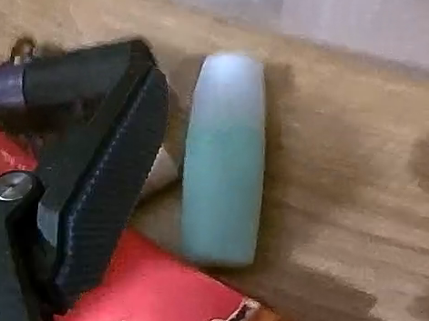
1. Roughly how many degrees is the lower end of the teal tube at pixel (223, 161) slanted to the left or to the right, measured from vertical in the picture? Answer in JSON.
{"direction": "left", "degrees": 3}
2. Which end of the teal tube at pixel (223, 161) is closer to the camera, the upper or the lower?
lower
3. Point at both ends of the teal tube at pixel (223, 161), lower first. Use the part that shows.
(218, 268) and (231, 52)
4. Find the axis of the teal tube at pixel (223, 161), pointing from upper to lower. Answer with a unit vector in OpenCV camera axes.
x=-0.08, y=0.94, z=-0.34
